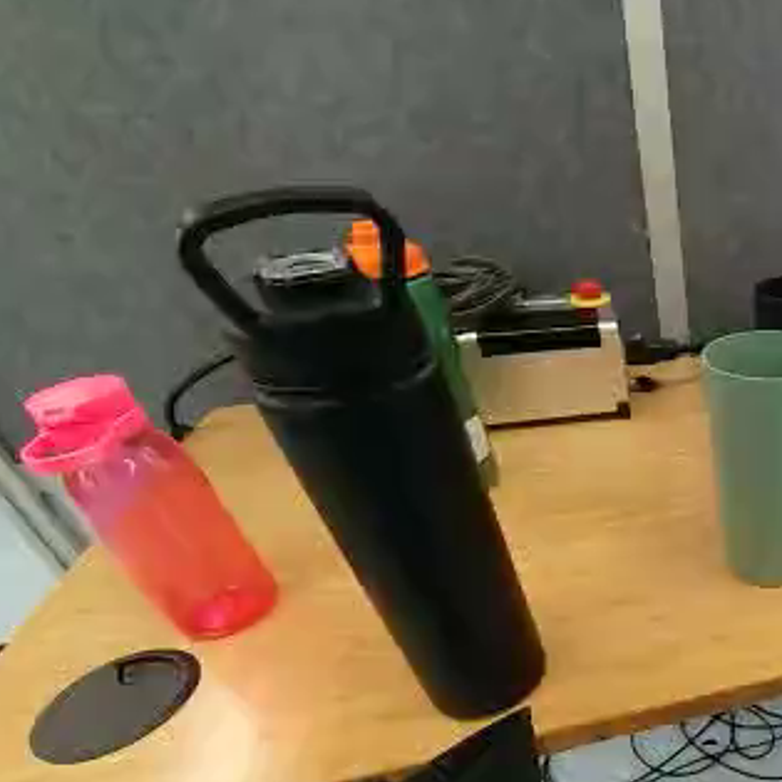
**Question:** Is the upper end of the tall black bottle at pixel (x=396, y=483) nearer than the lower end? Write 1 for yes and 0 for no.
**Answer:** 1

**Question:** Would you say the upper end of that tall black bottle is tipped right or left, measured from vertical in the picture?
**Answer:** left

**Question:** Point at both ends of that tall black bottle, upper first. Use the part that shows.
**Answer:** (x=269, y=189) and (x=499, y=709)

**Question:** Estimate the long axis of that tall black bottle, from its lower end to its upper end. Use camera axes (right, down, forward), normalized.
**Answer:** x=-0.27, y=-0.90, z=-0.35

